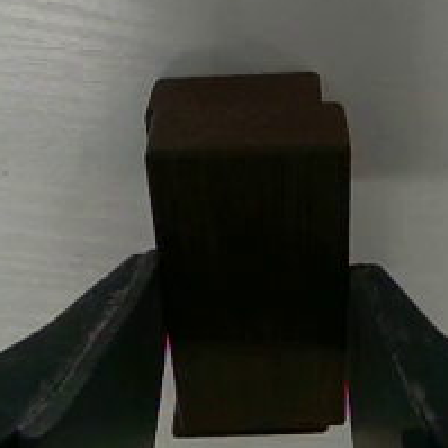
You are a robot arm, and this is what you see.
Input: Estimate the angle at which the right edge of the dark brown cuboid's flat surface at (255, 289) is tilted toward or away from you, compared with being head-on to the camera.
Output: toward by 3 deg
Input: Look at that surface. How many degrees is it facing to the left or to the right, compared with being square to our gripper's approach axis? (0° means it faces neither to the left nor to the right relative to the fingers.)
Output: 0 deg
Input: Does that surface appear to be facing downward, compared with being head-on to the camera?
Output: yes
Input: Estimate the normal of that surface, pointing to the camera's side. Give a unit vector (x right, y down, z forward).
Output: [-0.07, 0.56, -0.83]
